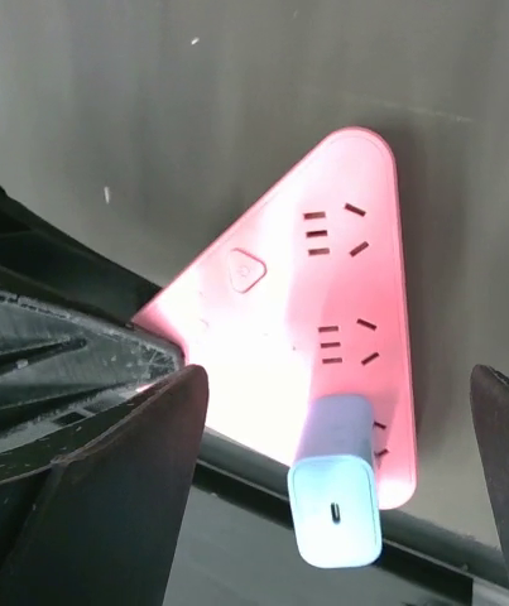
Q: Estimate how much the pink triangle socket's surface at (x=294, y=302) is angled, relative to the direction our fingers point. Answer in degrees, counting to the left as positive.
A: 7
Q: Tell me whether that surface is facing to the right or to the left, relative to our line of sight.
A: Left
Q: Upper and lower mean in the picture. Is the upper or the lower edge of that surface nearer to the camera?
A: Upper
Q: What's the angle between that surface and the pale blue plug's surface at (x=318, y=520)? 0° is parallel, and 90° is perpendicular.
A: 2°
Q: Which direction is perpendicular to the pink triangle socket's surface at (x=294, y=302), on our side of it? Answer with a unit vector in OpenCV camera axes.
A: [-0.27, 0.27, -0.92]
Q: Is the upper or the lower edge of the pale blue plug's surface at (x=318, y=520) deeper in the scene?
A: Lower
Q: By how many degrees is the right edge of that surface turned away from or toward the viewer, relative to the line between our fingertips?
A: Toward by 7°
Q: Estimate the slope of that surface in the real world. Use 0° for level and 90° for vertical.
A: 15°
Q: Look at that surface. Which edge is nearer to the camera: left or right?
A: Right
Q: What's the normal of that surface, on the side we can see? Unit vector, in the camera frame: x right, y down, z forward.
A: [-0.29, 0.29, -0.91]
